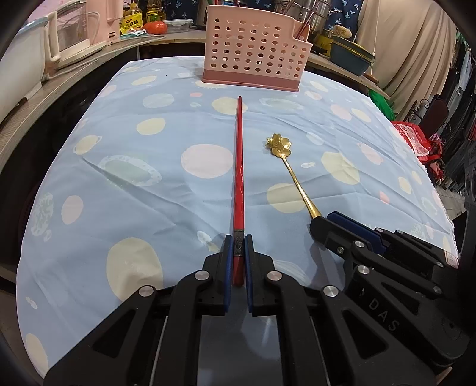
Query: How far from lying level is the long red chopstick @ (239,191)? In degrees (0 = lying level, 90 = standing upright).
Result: 0 degrees.
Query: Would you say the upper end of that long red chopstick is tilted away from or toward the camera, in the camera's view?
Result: Away.
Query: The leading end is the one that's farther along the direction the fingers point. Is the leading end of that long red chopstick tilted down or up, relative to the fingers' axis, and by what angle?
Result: Up by 40 degrees.
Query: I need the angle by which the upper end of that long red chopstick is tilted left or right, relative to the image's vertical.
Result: 0 degrees.
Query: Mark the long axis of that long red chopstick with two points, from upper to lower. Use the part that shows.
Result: (239,96) and (238,286)
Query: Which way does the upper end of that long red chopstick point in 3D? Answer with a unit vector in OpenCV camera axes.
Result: [0.01, -0.82, 0.57]
